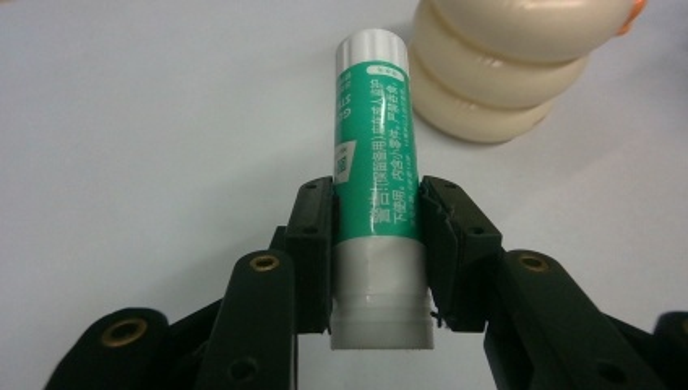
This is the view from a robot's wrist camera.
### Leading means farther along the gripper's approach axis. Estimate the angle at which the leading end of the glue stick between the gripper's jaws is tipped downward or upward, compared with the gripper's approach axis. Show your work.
Ends: upper [371, 29]; lower [381, 348]
Axis, lower to upper (right, down, forward): (0.01, -0.90, 0.44)
Fingers: (0.00, -0.30, 0.95)
Result: Up by 46°.

